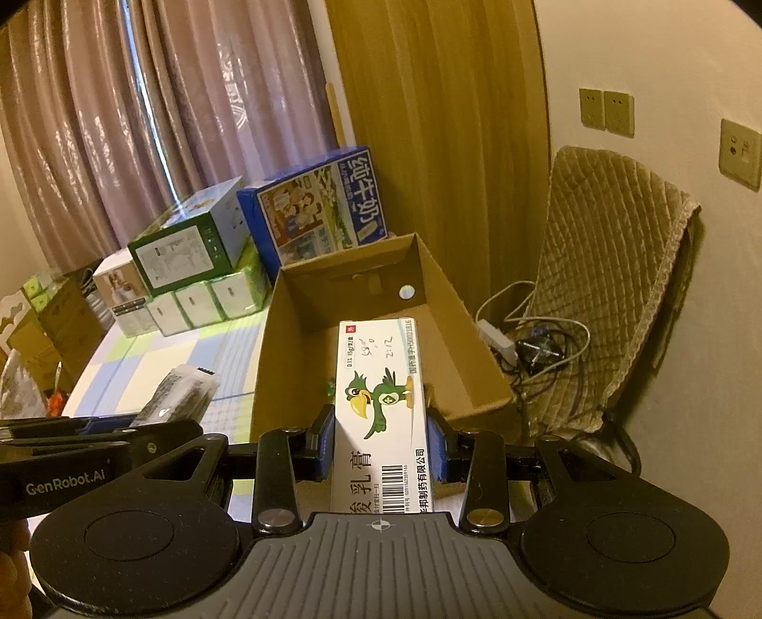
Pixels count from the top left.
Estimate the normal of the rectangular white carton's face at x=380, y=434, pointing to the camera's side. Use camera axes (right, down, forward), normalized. (-0.07, -0.66, -0.74)
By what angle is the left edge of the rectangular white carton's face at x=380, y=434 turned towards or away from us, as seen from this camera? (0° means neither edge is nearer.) 4° away
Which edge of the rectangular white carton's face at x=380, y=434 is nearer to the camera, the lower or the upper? Lower
